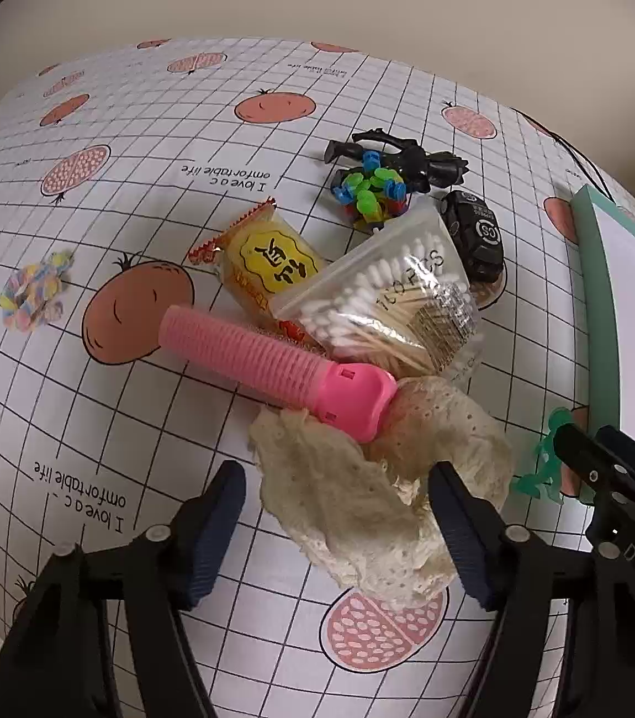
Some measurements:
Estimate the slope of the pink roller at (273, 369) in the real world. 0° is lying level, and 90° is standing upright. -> 12°.
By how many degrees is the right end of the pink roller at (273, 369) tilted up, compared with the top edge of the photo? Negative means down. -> -23
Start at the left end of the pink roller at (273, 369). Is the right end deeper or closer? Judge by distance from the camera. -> Closer.
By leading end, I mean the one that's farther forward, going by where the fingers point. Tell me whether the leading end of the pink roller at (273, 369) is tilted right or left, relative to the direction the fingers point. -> Left.
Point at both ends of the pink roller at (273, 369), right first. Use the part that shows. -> (387, 416) and (161, 322)
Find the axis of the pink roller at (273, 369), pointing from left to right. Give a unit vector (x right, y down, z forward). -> (0.90, 0.35, -0.24)
